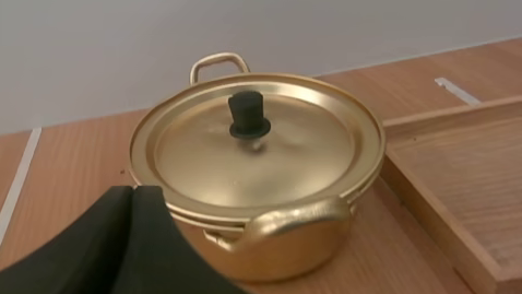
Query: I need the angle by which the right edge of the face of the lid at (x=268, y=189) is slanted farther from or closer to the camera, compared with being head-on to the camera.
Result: 5° closer
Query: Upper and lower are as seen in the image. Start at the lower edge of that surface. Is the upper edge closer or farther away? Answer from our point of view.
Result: farther away
